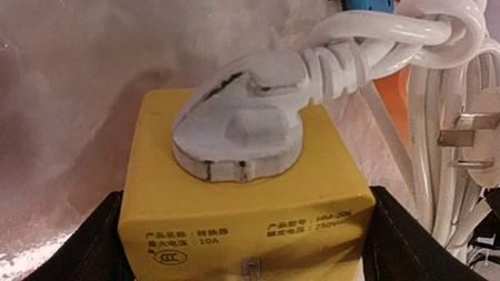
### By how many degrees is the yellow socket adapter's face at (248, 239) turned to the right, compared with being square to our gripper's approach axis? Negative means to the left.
7

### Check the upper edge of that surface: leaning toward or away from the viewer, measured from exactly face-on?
toward the viewer

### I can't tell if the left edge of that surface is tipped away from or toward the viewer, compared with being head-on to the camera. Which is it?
toward the viewer

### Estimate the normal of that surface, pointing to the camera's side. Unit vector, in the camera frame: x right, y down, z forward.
x=0.14, y=0.52, z=-0.84

